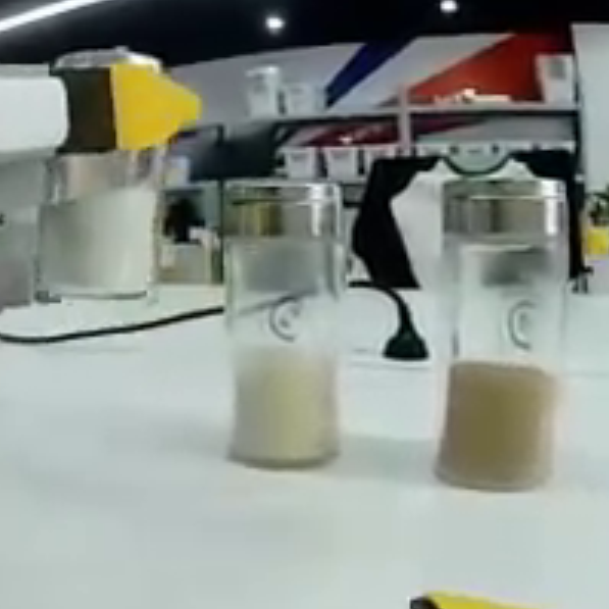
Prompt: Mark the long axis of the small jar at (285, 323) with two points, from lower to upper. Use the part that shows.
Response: (281, 466) and (285, 180)

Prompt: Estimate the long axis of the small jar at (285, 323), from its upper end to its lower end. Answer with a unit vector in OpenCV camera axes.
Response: [-0.01, 0.99, 0.11]

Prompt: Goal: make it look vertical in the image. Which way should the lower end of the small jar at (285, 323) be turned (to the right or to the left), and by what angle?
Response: turn it right by 1°

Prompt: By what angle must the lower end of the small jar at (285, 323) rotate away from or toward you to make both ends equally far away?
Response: turn it toward me by 8°

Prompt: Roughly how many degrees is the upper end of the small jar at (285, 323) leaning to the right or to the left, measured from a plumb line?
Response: right by 2°

